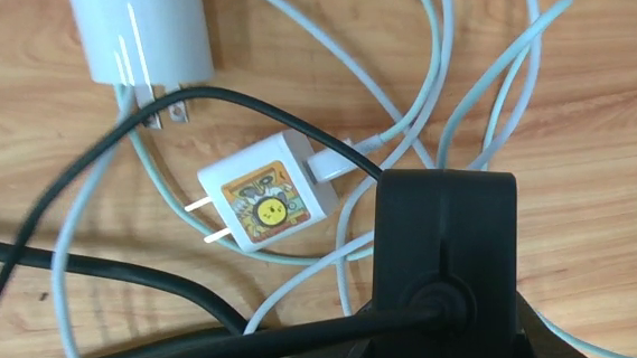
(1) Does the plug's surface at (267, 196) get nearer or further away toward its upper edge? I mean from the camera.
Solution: Nearer.
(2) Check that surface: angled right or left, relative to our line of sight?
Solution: Left.
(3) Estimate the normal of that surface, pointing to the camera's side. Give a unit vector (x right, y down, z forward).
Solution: x=-0.16, y=0.13, z=-0.98
